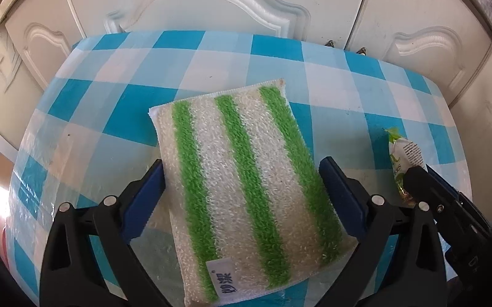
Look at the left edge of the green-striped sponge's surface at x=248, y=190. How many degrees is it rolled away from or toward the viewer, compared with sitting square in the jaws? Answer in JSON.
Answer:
{"direction": "toward", "degrees": 3}
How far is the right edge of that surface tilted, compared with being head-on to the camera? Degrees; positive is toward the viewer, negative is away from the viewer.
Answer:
-5
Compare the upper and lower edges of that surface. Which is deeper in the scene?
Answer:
upper
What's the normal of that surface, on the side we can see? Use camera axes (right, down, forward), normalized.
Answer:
[0.08, -0.35, -0.93]
